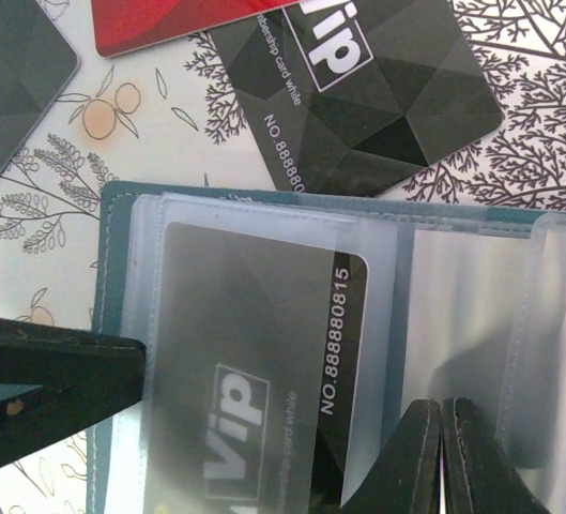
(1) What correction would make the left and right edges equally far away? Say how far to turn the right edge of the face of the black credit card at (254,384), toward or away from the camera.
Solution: turn it 43° away from the camera
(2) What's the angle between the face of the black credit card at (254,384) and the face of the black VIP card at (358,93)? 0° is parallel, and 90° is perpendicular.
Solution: 5°
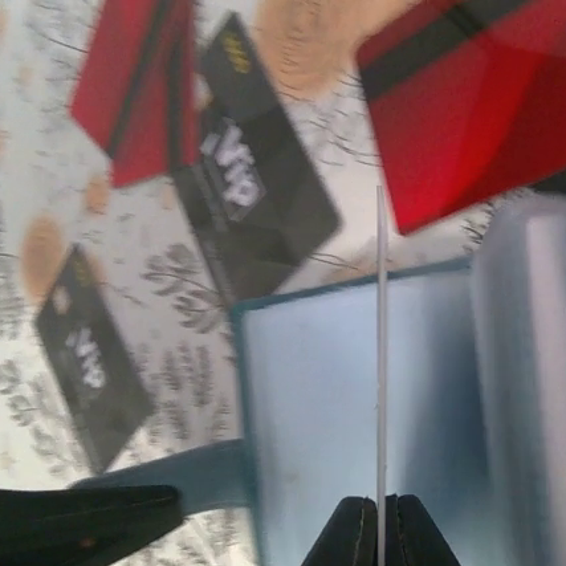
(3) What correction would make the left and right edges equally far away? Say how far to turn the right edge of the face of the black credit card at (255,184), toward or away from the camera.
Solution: turn it 48° away from the camera
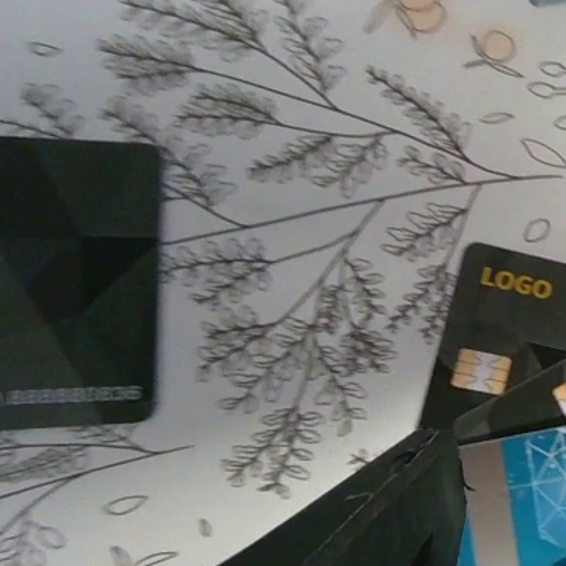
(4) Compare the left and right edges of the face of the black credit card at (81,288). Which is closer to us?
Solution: right
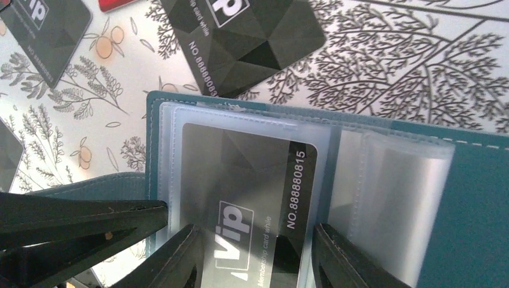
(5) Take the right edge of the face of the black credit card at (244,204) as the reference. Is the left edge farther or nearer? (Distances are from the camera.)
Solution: farther
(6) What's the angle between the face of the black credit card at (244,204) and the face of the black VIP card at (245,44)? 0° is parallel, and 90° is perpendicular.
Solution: 2°
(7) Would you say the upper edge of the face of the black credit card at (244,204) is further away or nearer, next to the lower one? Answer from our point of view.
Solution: nearer
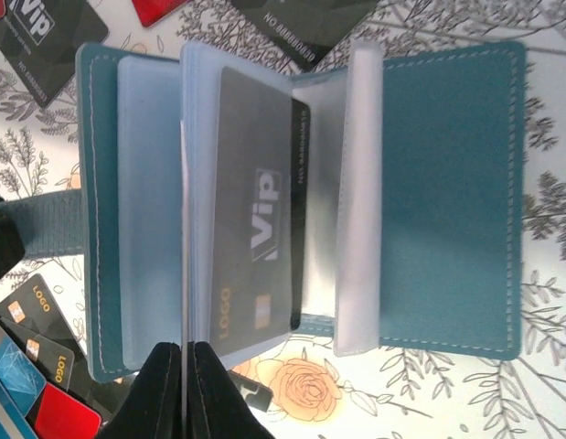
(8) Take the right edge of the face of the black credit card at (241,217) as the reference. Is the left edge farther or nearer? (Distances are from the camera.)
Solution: nearer
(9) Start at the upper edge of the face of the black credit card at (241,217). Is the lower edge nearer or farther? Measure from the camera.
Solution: farther
